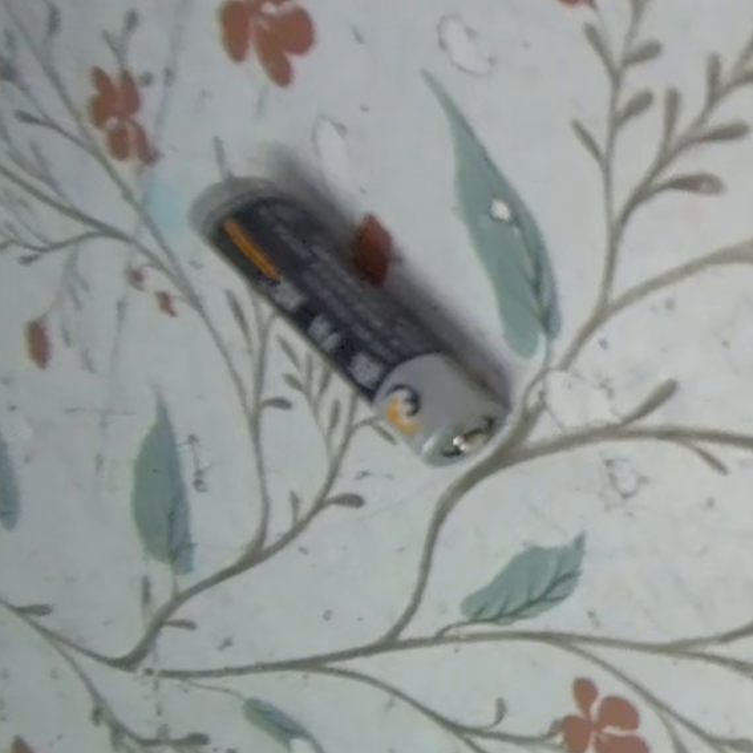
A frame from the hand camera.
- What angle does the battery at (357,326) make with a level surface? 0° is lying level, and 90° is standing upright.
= 0°
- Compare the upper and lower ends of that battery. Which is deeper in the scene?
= upper
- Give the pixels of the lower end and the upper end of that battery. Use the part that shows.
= (474,450) and (222,183)
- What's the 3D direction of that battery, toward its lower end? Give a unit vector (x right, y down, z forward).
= x=0.53, y=0.69, z=-0.50
